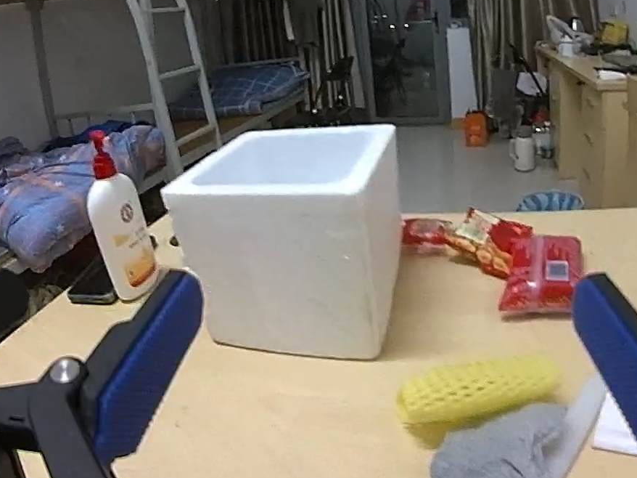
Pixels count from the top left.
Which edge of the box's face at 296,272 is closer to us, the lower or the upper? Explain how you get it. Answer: Normal (right, down, forward): x=-0.29, y=0.48, z=-0.83
Result: the upper edge
